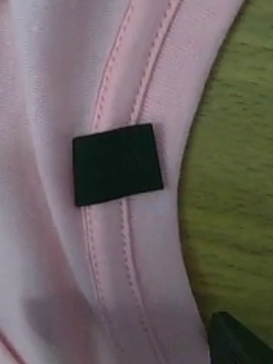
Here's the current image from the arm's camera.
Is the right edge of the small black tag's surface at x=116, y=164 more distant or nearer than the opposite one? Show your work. Normal (right, down, forward): (-0.14, 0.27, -0.95)
Result: Nearer.
